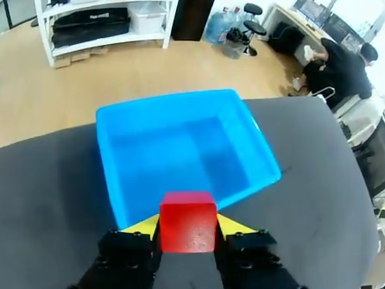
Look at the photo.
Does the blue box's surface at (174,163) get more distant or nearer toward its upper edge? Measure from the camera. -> more distant
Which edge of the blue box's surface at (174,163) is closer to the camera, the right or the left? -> the left edge
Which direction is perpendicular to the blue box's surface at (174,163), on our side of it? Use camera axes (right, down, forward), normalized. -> x=0.27, y=-0.45, z=-0.85
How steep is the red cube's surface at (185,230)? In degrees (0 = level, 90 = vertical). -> 22 degrees
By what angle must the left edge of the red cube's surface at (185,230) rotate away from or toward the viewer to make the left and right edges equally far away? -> 0 degrees
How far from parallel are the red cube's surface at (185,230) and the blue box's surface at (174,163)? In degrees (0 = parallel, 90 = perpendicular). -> 21 degrees
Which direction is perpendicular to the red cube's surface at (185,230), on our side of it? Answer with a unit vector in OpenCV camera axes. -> x=0.05, y=-0.18, z=-0.98
